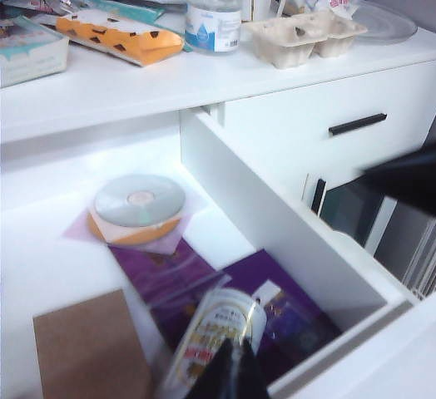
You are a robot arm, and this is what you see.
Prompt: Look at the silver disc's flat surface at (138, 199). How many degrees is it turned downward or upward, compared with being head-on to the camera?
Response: upward by 50 deg

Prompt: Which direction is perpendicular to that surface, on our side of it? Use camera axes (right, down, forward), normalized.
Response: x=0.04, y=-0.76, z=-0.65

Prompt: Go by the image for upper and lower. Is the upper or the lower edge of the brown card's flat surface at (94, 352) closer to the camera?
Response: the lower edge

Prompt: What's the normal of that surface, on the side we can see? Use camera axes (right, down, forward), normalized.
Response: x=0.03, y=-0.76, z=-0.65

